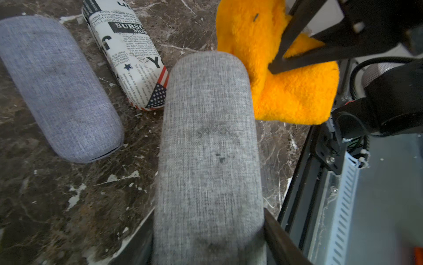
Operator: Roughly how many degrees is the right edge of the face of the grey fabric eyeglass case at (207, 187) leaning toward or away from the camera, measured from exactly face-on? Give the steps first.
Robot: Normal (right, down, forward): [0.06, -0.30, -0.95]
Result: 2° away
